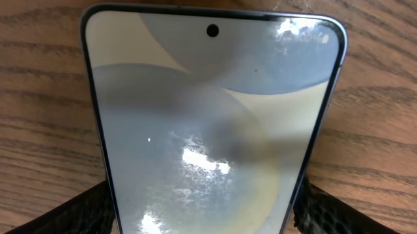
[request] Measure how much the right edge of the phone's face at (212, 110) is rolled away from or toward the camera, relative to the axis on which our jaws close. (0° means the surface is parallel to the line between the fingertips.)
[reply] 1 degree toward
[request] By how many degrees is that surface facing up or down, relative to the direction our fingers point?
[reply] 0 degrees
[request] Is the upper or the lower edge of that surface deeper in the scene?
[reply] lower
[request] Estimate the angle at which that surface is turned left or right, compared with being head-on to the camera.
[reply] 1 degree left
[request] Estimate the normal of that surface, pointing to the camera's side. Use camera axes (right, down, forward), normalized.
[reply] x=-0.03, y=0.44, z=-0.90
